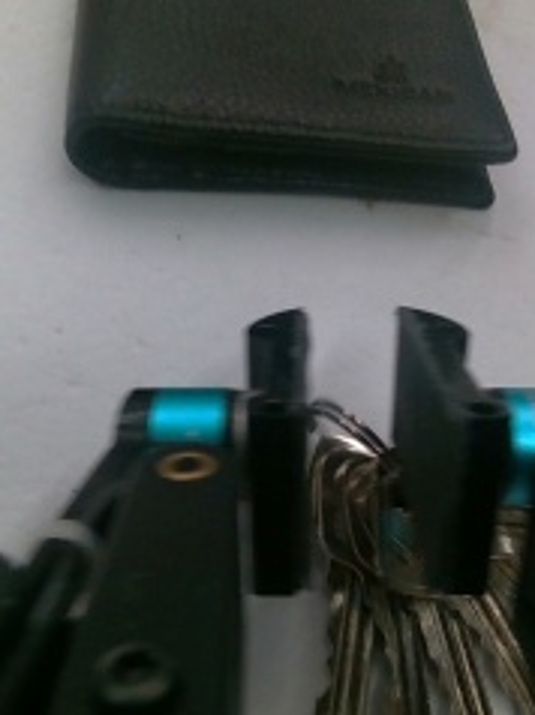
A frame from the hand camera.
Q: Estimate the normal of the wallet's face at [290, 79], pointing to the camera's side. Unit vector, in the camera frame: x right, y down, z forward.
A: (0.17, -0.46, -0.87)
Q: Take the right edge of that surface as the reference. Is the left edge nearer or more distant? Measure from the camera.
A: Nearer
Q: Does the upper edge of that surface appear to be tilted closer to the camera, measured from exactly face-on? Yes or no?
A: No
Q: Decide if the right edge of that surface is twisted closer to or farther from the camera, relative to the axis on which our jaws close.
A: Farther from the camera
